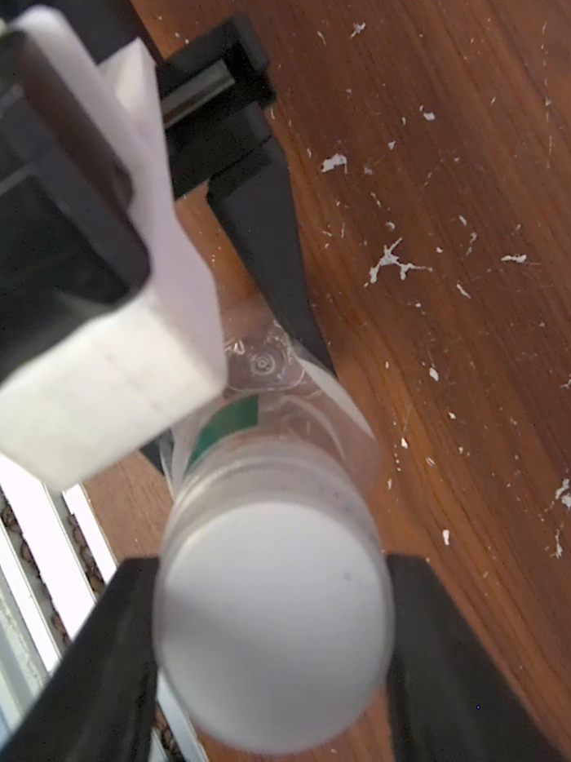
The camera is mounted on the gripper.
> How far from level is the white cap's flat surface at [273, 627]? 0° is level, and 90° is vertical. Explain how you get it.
Normal (right, down, forward): (0.07, 0.18, -0.98)
Up: (0.07, 0.13, -0.99)
Result: 3°
